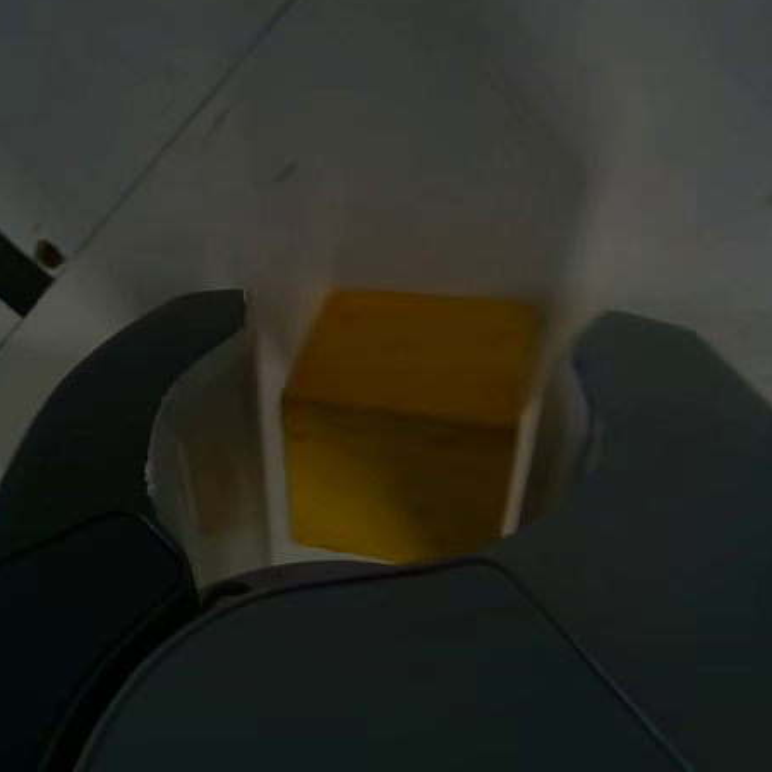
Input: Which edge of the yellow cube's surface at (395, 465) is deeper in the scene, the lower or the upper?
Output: lower
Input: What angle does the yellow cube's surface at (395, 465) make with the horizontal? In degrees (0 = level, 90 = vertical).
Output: 11°
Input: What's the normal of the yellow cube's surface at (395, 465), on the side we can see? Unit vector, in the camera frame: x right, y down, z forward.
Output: x=-0.12, y=0.45, z=-0.89
